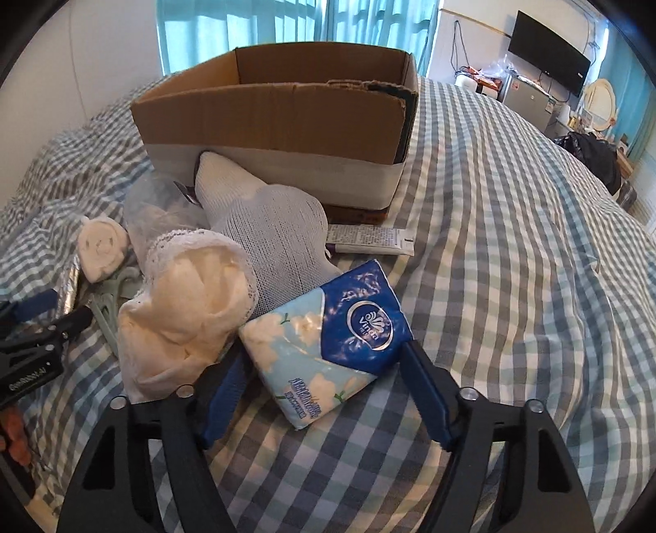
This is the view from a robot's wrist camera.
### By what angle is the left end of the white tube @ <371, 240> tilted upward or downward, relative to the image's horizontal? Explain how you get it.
Ends: left <327, 237>; right <414, 244>
Result: Upward by 5 degrees.

